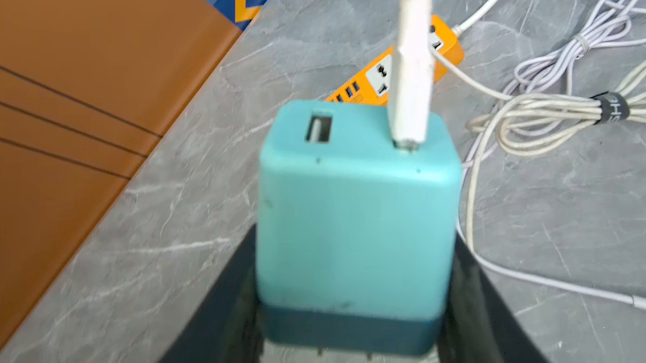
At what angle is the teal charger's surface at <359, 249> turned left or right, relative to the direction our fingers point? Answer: Left by 1°.
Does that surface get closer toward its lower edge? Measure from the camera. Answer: No.
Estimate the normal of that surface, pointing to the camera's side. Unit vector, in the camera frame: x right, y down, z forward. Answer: x=-0.09, y=0.52, z=-0.85
